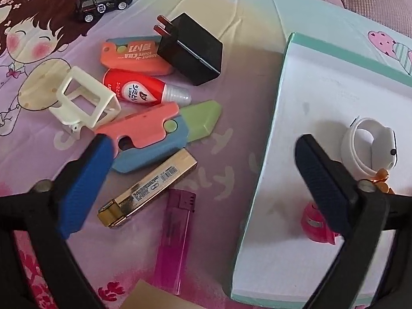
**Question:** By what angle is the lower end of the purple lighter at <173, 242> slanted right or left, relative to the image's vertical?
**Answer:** 11° left

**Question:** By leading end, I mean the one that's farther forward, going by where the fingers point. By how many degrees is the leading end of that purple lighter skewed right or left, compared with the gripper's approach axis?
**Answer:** 11° right

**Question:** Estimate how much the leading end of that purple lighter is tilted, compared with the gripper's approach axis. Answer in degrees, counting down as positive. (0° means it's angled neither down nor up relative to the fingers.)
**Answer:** -37

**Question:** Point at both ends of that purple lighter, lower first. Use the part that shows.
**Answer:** <163, 293> and <183, 190>

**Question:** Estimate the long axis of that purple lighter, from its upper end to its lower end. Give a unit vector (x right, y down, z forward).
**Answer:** [-0.15, 0.94, -0.30]

